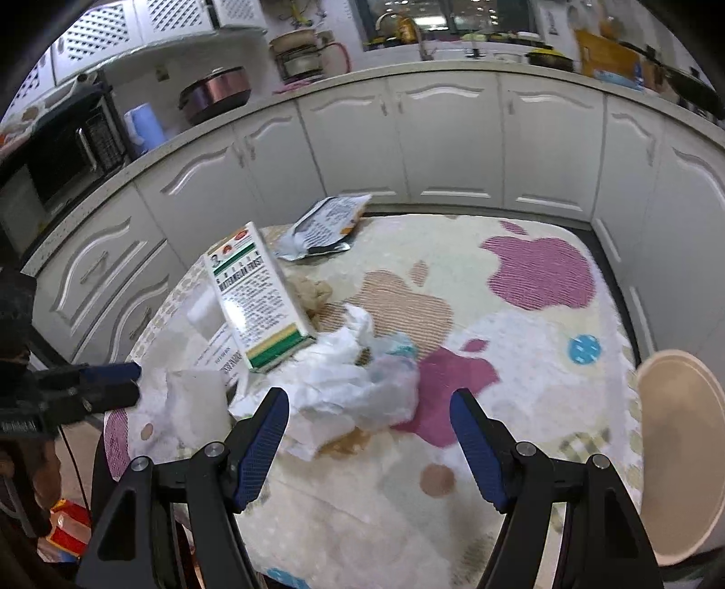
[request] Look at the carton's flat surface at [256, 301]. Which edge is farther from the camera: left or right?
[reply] the left edge
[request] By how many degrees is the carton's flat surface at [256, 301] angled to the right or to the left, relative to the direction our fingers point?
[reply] 7 deg to the left
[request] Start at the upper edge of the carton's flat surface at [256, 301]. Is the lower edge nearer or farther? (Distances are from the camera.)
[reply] nearer
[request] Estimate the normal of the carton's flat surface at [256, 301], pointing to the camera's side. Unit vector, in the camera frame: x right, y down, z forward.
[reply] (-0.11, -0.25, -0.96)
